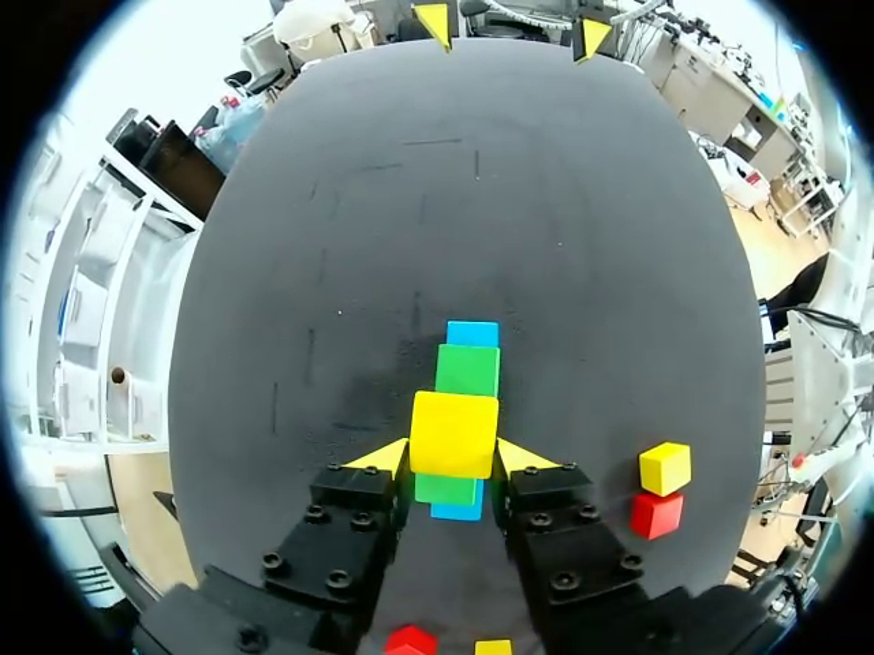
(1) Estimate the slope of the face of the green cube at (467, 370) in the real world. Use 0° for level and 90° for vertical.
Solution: 0°
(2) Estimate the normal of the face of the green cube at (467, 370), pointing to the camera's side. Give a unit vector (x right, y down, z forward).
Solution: x=-0.11, y=-0.22, z=-0.97
